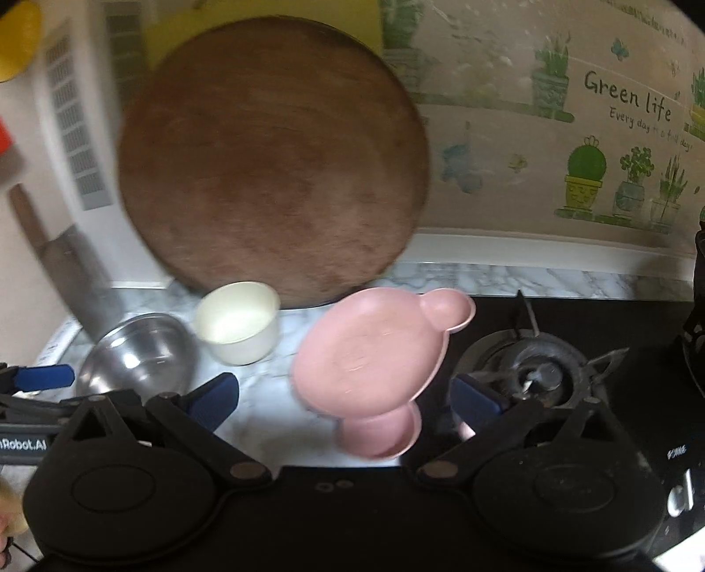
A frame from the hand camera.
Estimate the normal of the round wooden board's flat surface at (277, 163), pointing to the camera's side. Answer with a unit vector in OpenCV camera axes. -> x=0.00, y=0.67, z=-0.74
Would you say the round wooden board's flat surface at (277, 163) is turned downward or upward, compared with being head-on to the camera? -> Downward.
